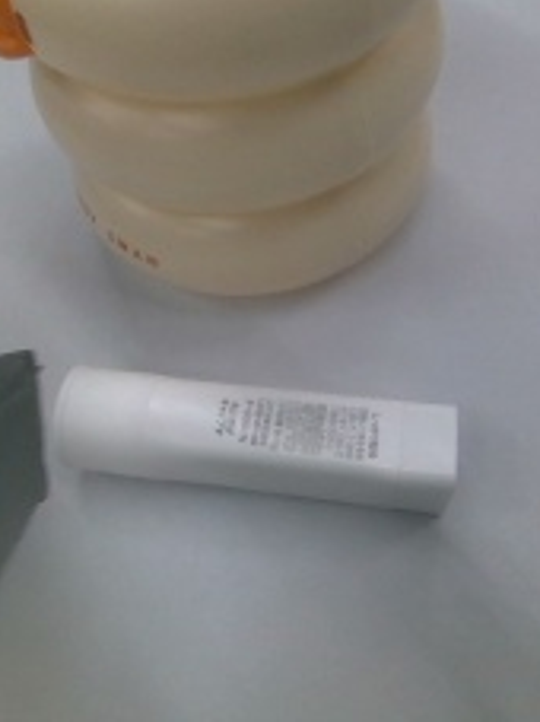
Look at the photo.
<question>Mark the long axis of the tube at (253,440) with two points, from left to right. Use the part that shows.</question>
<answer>(50,412) and (457,468)</answer>
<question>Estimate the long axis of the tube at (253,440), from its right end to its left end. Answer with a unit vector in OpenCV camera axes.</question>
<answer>[-0.98, -0.12, 0.14]</answer>
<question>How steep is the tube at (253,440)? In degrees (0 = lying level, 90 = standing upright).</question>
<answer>2°.</answer>
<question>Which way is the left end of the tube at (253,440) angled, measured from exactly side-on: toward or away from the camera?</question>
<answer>Away.</answer>
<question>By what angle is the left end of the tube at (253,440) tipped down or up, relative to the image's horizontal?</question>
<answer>8° up.</answer>
